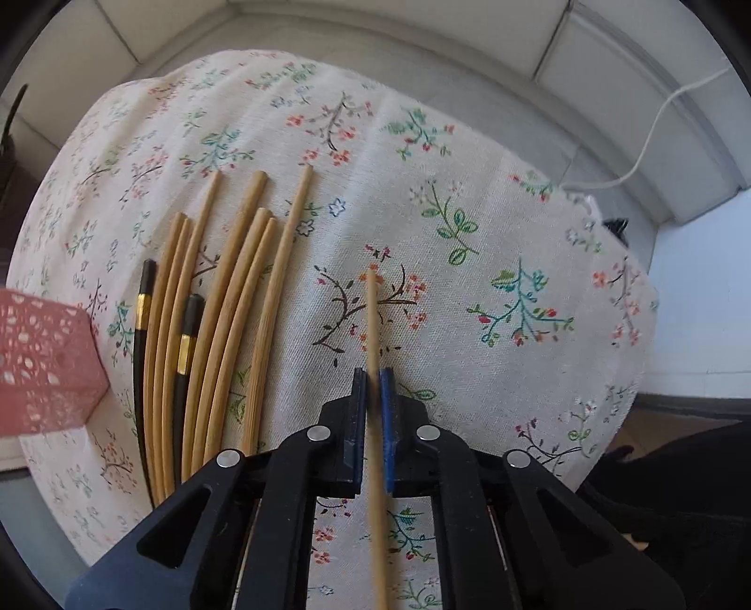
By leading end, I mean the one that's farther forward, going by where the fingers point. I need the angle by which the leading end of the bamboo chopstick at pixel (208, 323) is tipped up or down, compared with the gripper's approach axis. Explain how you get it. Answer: Ends: upper (264, 172); lower (185, 481)
Axis, lower to upper (right, down, forward): (0.25, -0.96, 0.16)
Fingers: (-0.01, -0.26, 0.97)
Result: up by 66°
